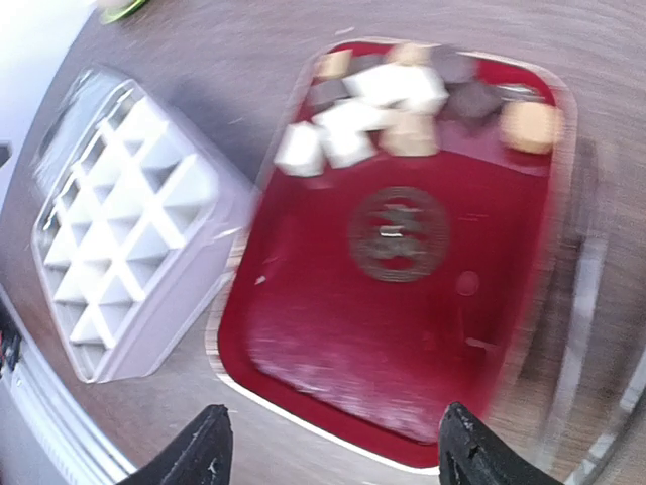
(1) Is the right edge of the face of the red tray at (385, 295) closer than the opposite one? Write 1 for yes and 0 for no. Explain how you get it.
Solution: Normal (right, down, forward): (-0.34, -0.17, -0.93)
Result: 1
